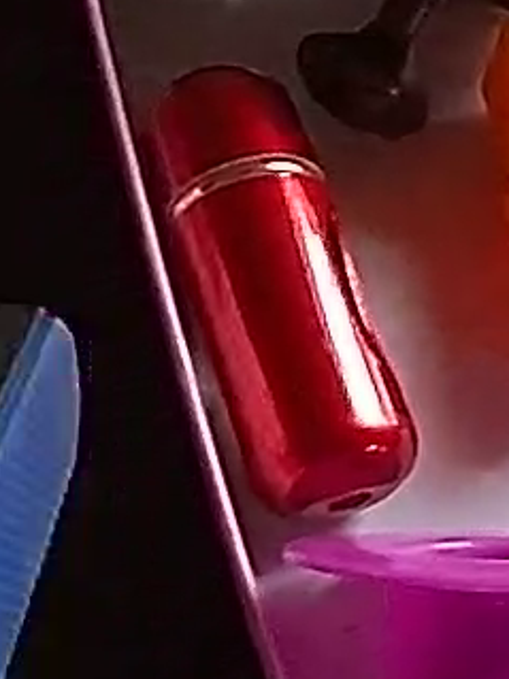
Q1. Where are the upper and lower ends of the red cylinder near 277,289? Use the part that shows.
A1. 210,66 and 346,511

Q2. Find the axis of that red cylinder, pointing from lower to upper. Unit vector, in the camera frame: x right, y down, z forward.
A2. [-0.26, -0.89, 0.37]

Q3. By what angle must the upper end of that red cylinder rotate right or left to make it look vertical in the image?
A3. Turn it right by 17 degrees

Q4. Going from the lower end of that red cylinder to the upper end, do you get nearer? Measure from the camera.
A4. No

